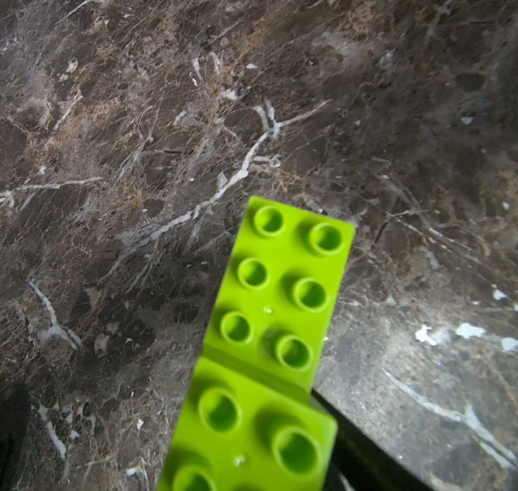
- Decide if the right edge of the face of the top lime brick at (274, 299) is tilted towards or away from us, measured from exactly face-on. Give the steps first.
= Normal (right, down, forward): (0.17, -0.26, -0.95)
Result: away
